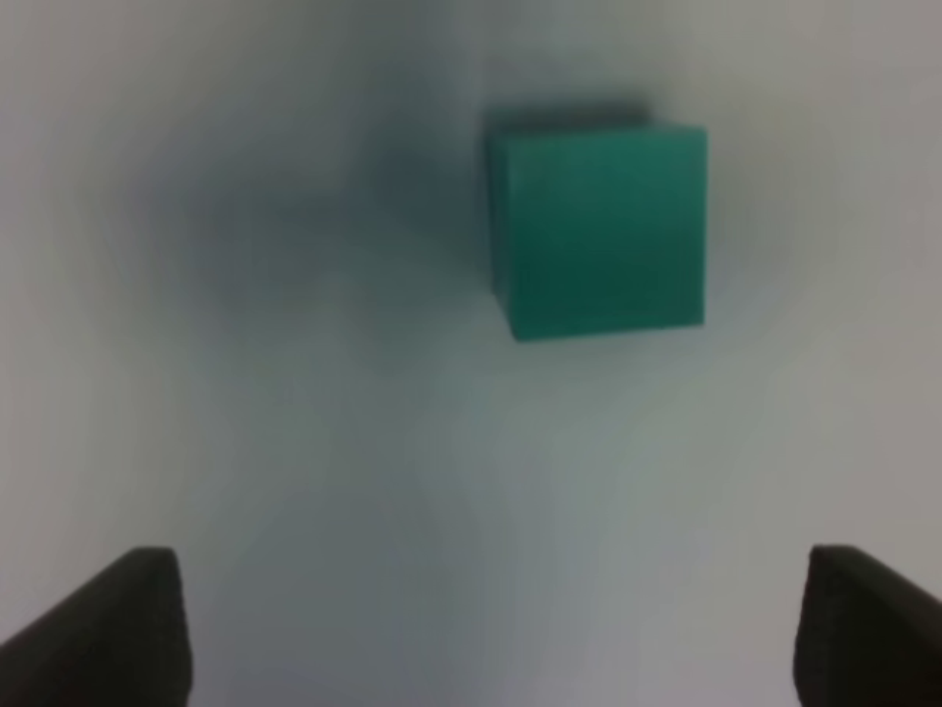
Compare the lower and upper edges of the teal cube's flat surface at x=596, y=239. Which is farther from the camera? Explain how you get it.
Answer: Normal (right, down, forward): x=0.06, y=0.28, z=-0.96
Result: Lower.
